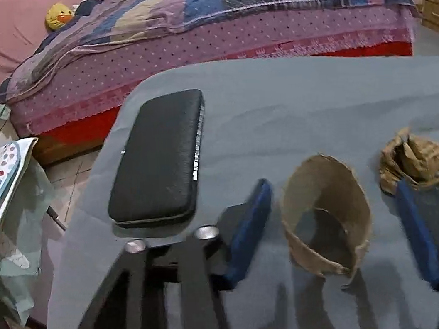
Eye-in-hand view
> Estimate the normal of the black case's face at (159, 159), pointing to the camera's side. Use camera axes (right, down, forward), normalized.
x=-0.27, y=-0.64, z=-0.72
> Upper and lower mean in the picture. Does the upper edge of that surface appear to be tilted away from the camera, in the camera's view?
yes
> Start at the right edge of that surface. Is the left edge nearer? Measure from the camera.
no
